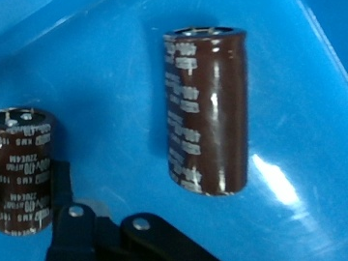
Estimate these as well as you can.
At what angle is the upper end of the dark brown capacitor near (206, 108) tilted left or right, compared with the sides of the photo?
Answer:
Left by 2°.
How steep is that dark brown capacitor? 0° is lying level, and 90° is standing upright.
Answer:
3°.
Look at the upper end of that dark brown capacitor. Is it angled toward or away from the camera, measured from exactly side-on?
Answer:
Toward.
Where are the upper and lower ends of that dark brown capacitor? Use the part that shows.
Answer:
(204, 26) and (209, 194)
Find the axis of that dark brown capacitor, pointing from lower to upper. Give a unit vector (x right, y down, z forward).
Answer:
[-0.01, -0.92, -0.39]
